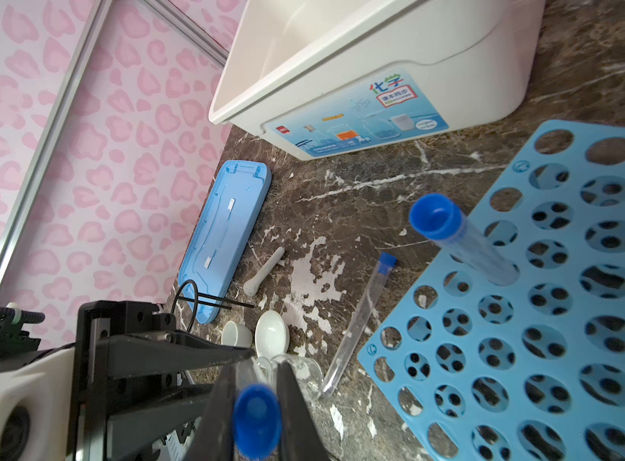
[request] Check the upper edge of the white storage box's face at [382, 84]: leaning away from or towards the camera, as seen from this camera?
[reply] towards the camera
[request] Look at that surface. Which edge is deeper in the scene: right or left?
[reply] the left edge
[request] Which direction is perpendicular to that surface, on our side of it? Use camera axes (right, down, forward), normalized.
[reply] x=-0.22, y=0.97, z=-0.13
